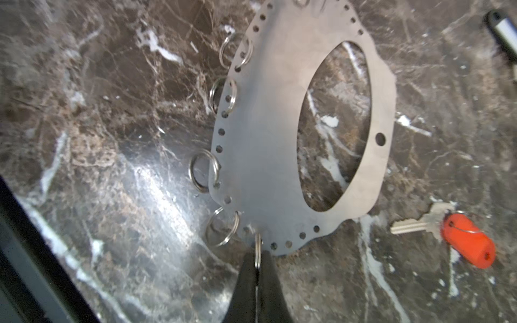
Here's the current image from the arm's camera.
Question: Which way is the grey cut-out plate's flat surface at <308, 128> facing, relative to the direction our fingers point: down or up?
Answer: up

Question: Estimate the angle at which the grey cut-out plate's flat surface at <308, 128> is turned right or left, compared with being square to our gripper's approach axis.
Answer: 9 degrees right

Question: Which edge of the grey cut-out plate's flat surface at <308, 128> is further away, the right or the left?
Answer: right

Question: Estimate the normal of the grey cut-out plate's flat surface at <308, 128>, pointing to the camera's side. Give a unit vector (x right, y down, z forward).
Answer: x=0.14, y=-0.05, z=-0.99

